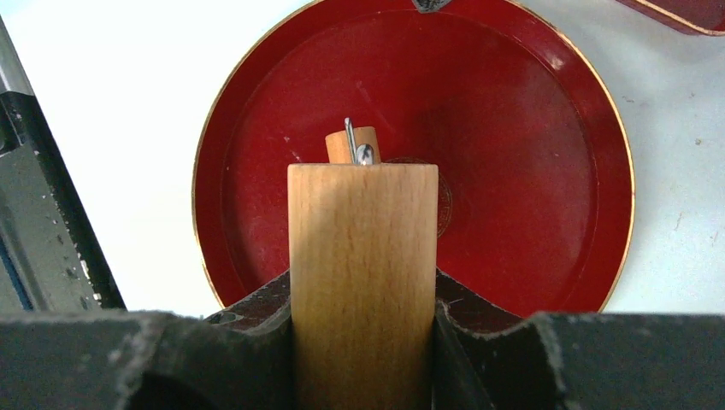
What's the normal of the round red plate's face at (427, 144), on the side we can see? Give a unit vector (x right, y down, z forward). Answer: x=-0.07, y=0.09, z=-0.99
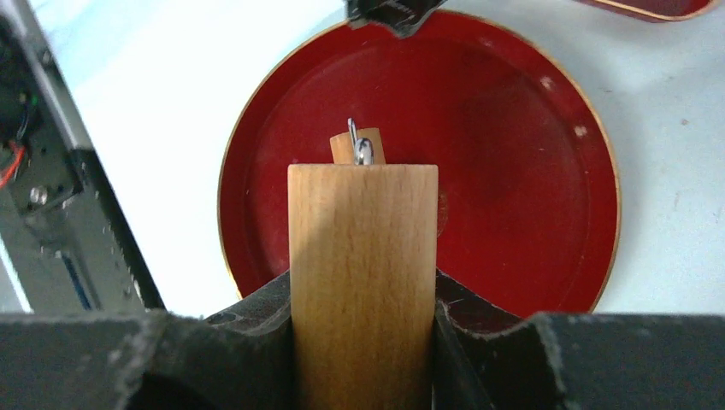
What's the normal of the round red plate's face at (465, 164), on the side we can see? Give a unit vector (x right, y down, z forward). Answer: x=-0.18, y=0.04, z=-0.98
